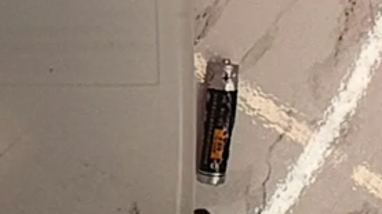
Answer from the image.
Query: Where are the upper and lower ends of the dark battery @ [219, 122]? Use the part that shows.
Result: [224, 59] and [211, 184]
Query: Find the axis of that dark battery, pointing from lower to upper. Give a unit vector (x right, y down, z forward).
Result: [0.09, -0.99, -0.08]
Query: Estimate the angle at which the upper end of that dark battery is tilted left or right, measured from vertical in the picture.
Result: 6° right
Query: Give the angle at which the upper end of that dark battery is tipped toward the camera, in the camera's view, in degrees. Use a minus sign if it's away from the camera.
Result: 6
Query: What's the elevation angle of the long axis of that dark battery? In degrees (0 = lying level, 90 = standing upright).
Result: 2°
